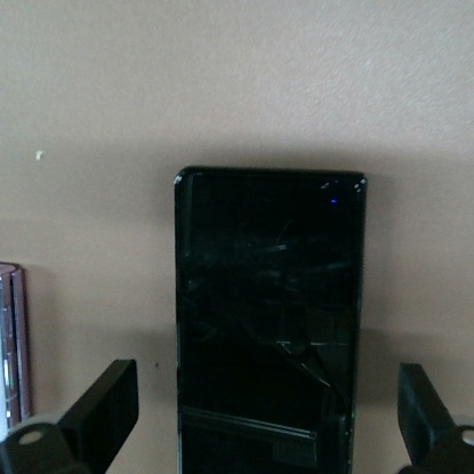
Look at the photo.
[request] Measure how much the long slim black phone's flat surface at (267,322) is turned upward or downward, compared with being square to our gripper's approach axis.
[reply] Downward by 3 degrees
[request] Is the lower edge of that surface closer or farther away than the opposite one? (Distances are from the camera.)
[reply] Farther away
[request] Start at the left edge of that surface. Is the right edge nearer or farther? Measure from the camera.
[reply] Nearer
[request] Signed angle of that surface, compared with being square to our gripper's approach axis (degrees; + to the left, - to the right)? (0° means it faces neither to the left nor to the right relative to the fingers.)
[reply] 6
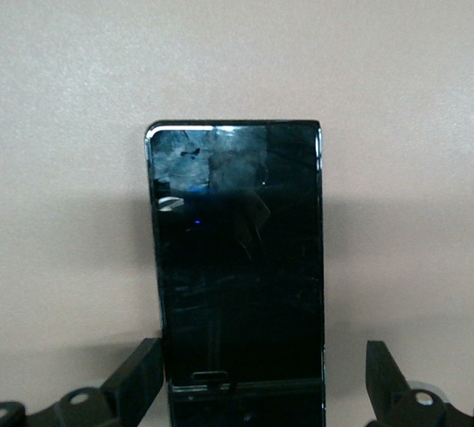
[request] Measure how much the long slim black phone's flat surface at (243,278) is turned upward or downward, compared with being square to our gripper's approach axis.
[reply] Downward by 4 degrees
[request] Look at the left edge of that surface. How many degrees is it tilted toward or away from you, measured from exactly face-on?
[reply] 0 degrees
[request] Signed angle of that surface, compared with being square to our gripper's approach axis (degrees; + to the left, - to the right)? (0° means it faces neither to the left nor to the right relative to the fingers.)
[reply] -7
